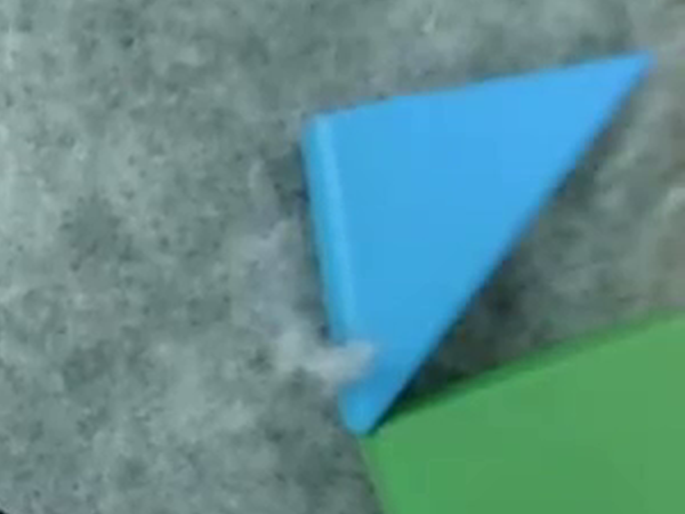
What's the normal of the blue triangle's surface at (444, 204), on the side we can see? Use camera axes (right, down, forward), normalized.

[0.24, -0.04, -0.97]

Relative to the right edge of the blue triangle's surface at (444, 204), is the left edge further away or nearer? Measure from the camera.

Nearer

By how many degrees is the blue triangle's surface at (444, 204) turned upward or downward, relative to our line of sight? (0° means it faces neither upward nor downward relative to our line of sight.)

5° up

